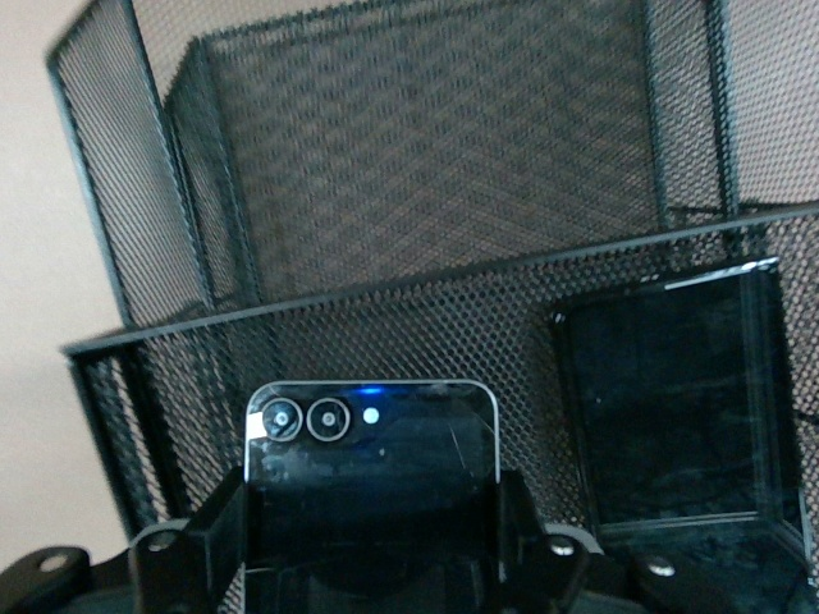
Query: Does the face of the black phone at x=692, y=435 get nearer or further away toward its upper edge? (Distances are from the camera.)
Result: nearer
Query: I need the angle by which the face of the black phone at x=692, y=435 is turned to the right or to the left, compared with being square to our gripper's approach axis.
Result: left by 1°
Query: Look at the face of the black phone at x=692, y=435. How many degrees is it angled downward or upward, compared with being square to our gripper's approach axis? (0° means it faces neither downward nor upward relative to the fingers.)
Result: down by 2°
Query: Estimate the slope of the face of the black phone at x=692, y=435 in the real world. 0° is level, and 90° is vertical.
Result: 1°
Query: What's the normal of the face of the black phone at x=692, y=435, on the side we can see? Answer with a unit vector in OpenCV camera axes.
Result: [-0.02, 0.15, -0.99]
